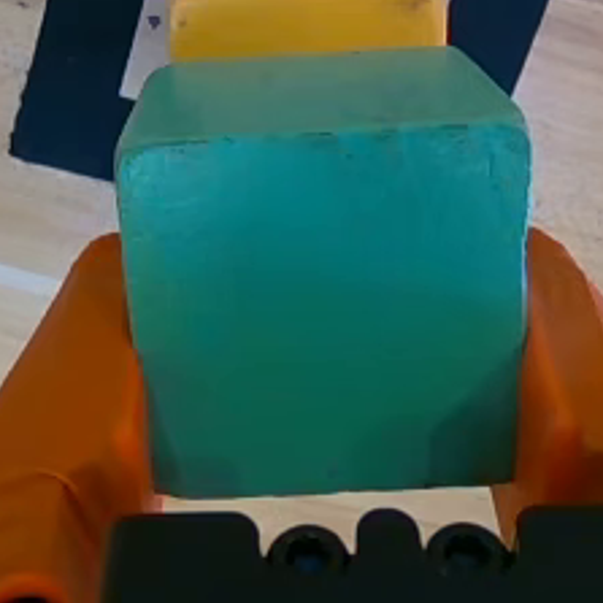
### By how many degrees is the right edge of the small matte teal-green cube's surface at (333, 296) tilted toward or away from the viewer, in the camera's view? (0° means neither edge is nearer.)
5 degrees away

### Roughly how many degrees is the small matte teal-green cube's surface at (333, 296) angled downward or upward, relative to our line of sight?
24 degrees down

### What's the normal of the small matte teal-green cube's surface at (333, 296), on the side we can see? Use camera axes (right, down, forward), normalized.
x=0.05, y=0.41, z=-0.91

